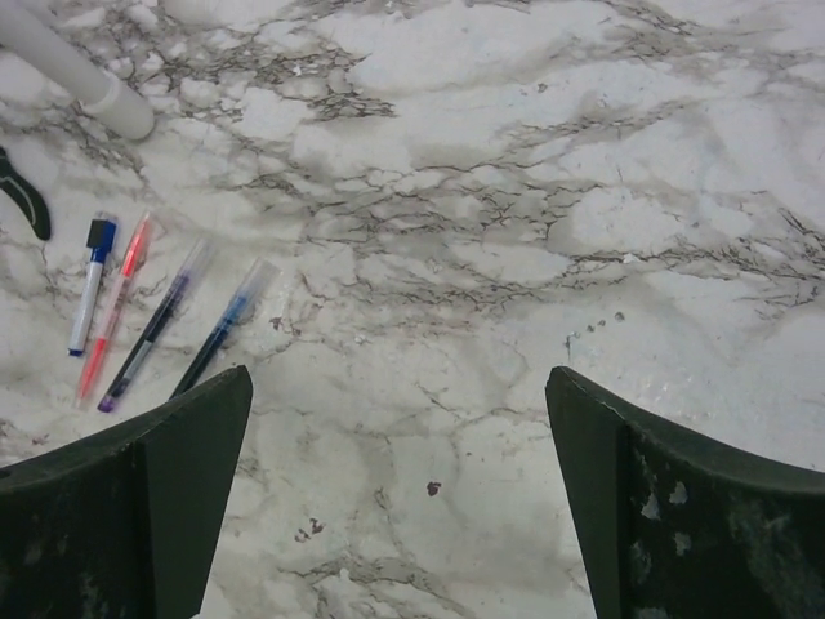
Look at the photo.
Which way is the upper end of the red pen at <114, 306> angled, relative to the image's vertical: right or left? Right.
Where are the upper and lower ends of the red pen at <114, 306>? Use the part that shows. <150, 213> and <78, 404>
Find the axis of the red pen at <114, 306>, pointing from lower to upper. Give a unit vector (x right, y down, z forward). x=0.30, y=-0.95, z=0.10
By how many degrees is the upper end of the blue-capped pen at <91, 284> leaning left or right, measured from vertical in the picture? 13 degrees right.
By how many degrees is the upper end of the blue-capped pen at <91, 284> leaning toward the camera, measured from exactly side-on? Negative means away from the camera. -5
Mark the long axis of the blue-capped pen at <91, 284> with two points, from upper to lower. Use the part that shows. <108, 214> and <75, 355>
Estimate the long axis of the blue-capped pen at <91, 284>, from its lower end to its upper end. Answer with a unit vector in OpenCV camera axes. x=0.15, y=-0.98, z=0.14
